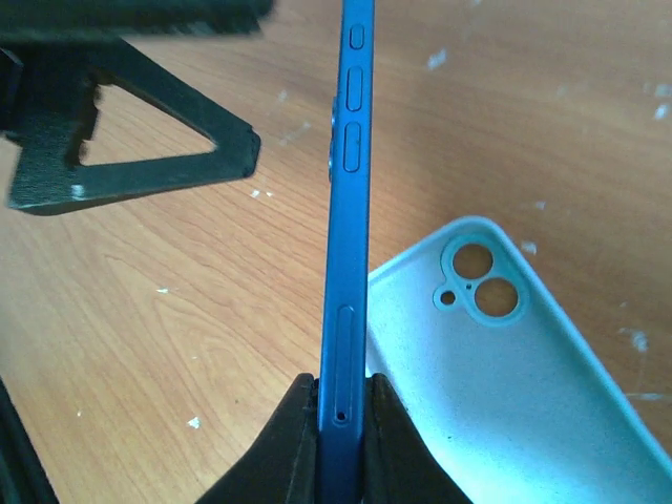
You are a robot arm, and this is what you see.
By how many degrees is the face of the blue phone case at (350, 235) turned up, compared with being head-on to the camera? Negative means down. 20
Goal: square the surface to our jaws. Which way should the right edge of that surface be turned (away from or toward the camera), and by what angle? Turn it 1° toward the camera
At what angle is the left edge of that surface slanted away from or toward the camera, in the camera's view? 2° toward
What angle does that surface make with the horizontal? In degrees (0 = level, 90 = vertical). 26°
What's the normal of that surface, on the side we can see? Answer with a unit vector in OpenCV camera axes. [0.00, -0.31, -0.95]
